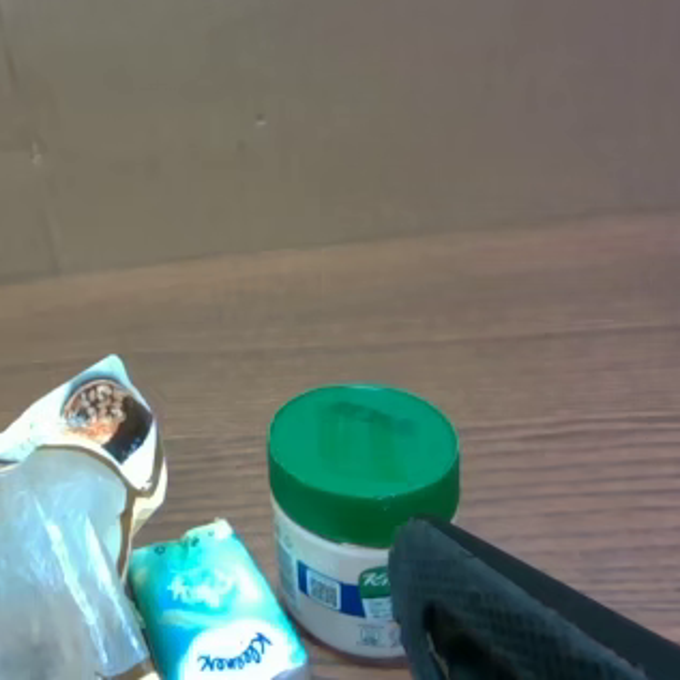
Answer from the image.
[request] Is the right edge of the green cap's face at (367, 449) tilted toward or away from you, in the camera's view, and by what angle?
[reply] toward by 1 deg
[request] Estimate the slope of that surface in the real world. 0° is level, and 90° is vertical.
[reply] 3 deg
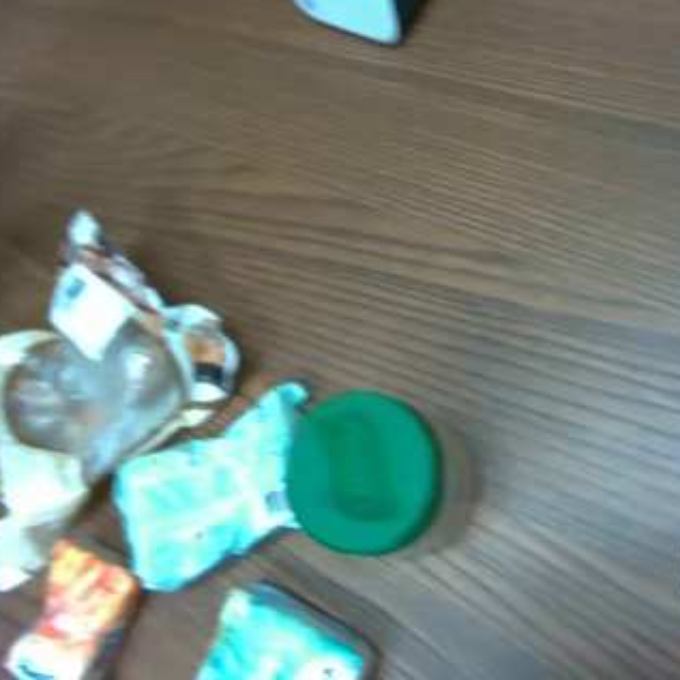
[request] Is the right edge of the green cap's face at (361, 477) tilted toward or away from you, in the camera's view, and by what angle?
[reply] toward by 21 deg
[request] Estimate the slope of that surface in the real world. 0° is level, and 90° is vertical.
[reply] 2 deg
